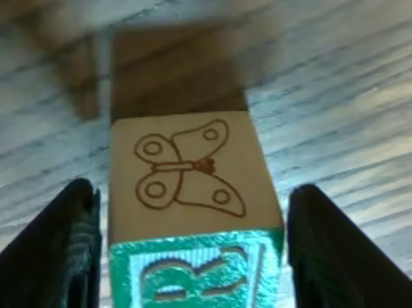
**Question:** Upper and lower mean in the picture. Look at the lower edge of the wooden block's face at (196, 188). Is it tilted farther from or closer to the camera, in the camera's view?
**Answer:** closer

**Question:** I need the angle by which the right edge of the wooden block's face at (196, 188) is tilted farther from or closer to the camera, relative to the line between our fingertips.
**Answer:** 2° farther

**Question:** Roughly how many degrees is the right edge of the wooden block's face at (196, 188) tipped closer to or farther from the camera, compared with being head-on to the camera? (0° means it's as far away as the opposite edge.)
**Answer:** 2° farther

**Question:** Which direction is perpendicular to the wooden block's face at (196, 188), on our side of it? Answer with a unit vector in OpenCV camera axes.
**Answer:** (0.04, -0.64, -0.77)

